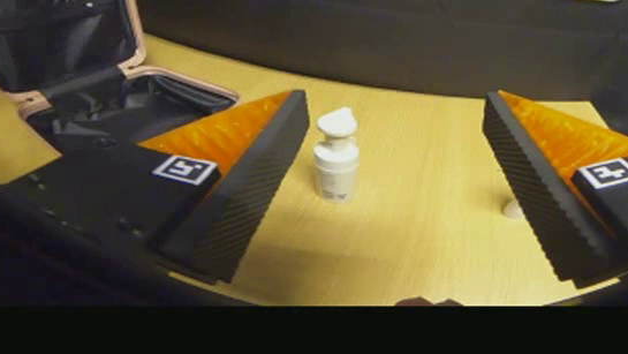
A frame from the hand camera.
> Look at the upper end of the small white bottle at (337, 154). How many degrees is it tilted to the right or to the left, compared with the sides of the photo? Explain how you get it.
Ends: upper (341, 107); lower (334, 201)
Result: right by 4 degrees
